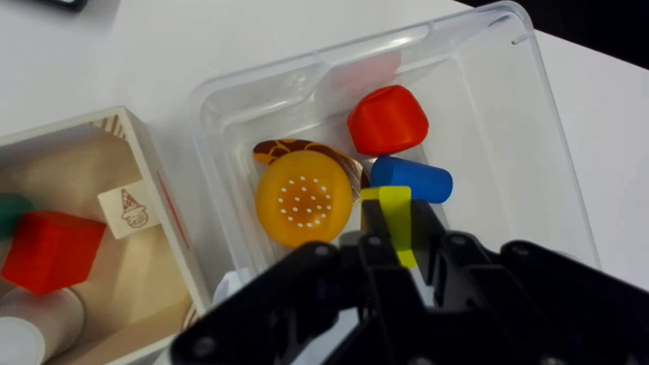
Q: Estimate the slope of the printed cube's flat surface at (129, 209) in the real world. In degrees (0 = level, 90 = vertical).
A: 1°.
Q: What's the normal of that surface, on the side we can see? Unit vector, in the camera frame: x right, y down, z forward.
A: x=0.26, y=-0.02, z=-0.96
